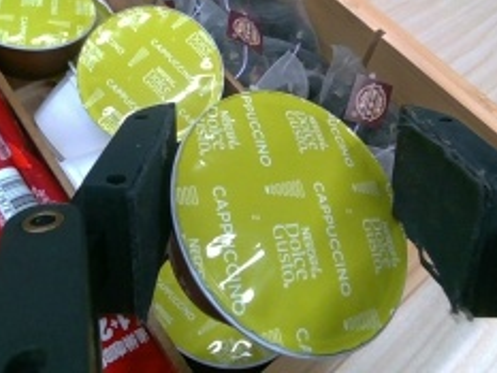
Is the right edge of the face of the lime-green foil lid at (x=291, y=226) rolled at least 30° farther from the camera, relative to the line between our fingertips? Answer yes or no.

No

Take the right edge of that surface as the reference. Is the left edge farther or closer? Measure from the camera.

Closer

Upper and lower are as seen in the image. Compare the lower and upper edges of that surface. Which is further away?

Upper

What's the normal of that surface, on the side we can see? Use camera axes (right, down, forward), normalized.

(0.24, -0.41, -0.88)

